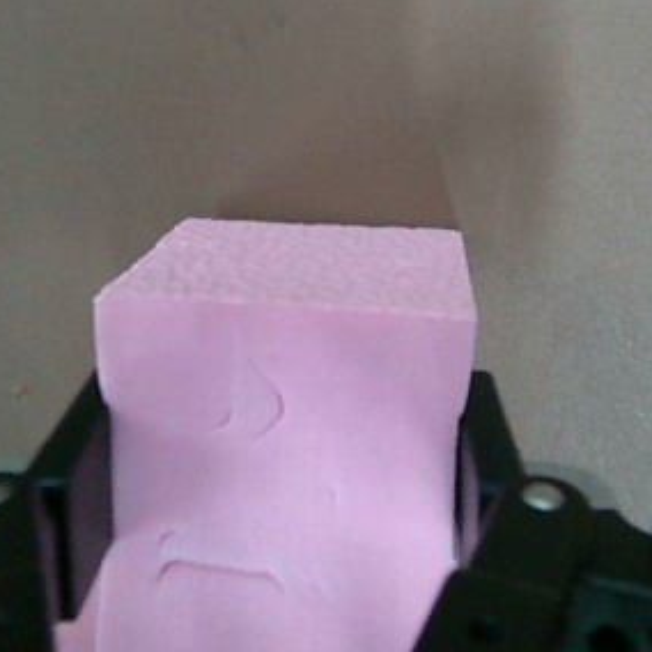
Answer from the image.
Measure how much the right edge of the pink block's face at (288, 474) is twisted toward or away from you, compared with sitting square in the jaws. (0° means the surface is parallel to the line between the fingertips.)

3° toward

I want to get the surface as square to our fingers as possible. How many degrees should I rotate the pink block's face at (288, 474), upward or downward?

turn it 2° up

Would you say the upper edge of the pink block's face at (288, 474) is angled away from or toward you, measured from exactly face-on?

toward

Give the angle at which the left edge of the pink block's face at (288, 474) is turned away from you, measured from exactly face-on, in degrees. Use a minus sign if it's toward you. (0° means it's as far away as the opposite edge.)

8

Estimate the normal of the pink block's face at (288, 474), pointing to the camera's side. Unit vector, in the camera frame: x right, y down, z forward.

x=-0.08, y=0.35, z=-0.93

